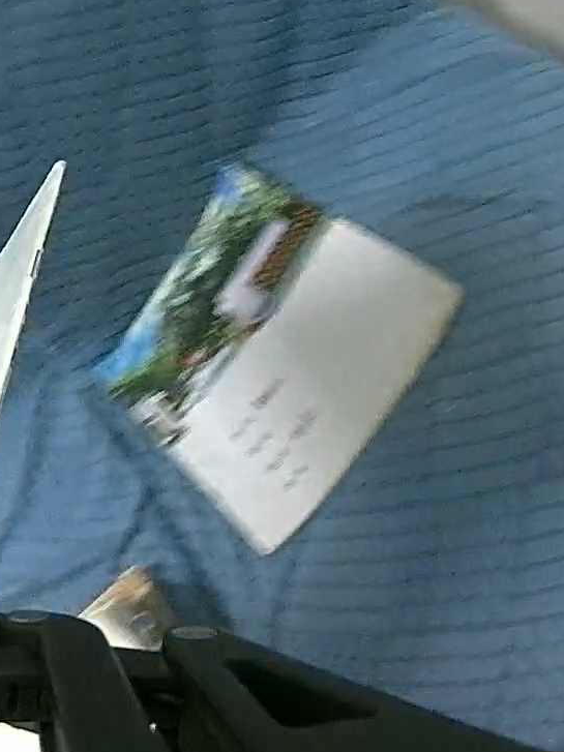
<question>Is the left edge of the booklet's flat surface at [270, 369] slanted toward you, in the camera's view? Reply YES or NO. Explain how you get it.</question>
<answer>Normal (right, down, forward): [-0.46, -0.32, -0.83]
Result: NO</answer>
